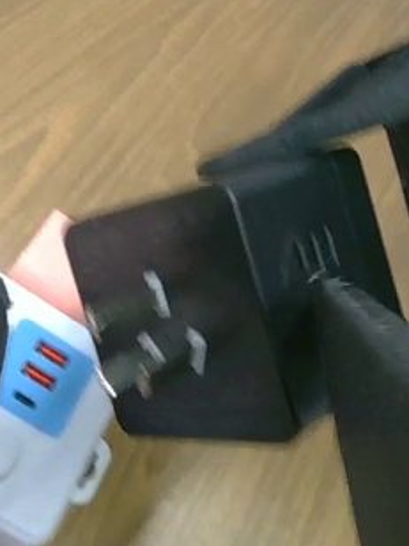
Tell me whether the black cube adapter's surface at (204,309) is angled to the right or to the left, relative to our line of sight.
Left.
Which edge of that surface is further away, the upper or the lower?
Lower.
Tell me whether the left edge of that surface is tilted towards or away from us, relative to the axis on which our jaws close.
Away.
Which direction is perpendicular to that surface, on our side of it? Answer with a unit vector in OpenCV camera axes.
(-0.62, 0.26, -0.74)
